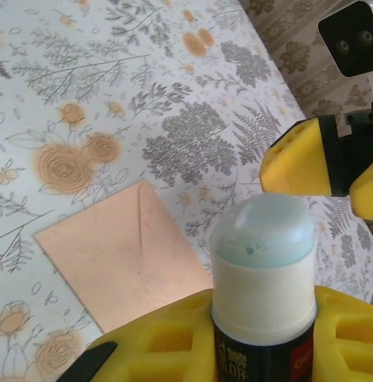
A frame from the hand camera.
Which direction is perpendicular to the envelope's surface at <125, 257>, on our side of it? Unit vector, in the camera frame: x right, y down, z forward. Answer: x=0.56, y=-0.35, z=-0.75
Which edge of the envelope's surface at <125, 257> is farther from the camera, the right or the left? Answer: right
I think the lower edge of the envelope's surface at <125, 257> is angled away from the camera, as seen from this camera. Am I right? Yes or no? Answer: no
